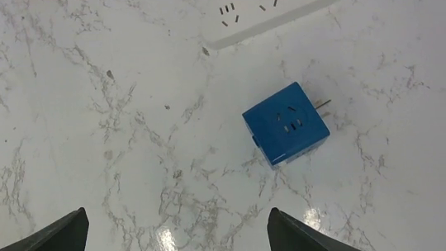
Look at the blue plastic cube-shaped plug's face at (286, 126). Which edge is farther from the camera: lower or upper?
upper
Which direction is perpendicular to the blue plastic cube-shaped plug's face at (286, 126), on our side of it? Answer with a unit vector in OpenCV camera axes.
x=-0.16, y=-0.20, z=-0.97
